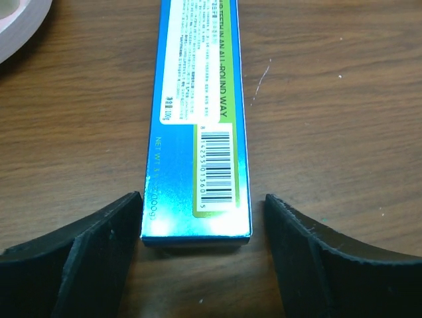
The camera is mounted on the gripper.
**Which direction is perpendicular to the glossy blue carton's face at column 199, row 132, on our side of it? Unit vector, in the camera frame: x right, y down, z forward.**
x=-0.01, y=-0.37, z=-0.93

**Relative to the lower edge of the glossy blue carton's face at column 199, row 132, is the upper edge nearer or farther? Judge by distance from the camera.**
Farther

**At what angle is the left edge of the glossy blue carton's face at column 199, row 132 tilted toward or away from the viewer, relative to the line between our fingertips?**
1° away

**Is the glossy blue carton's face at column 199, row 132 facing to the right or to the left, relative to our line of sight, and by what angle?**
4° left

